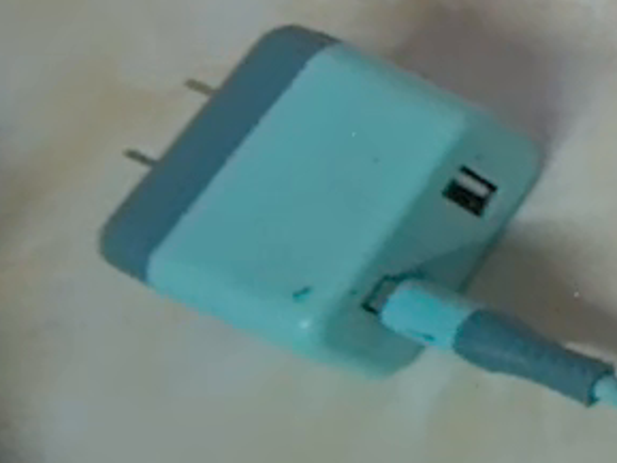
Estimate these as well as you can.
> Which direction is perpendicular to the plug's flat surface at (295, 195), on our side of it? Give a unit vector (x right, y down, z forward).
(-0.52, -0.35, -0.78)
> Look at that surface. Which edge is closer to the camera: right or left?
right
